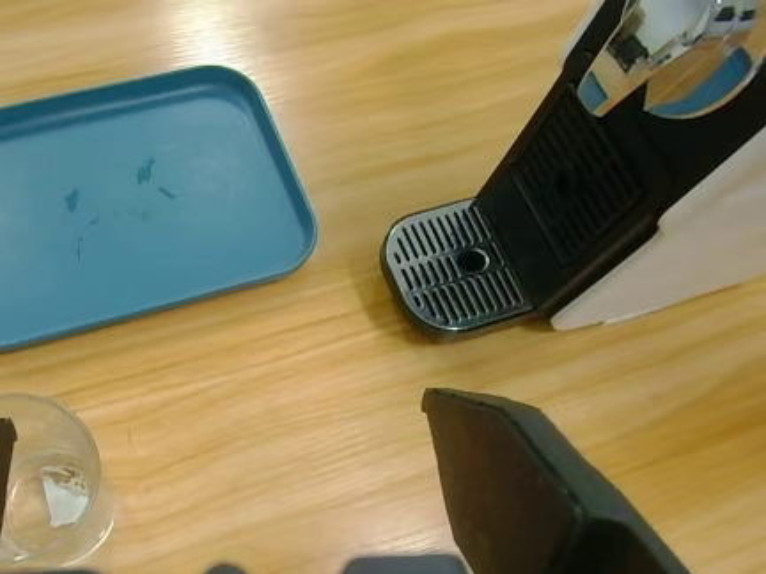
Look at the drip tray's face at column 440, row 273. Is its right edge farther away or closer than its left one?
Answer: Farther away
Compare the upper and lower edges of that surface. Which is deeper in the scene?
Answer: The upper edge
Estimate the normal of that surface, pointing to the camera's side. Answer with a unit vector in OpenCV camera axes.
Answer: (0.32, -0.51, -0.80)
